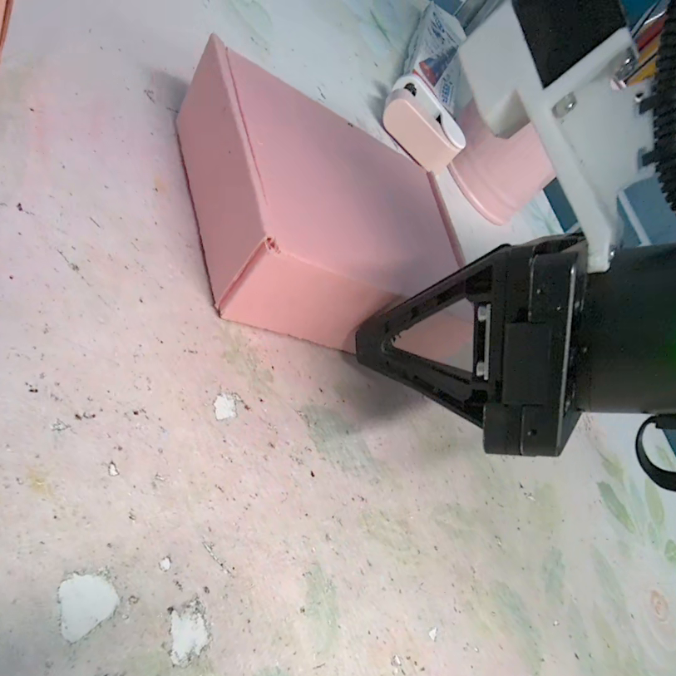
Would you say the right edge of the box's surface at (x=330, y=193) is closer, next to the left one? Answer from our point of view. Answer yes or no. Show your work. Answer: Normal (right, down, forward): x=0.63, y=-0.56, z=-0.54
Result: No
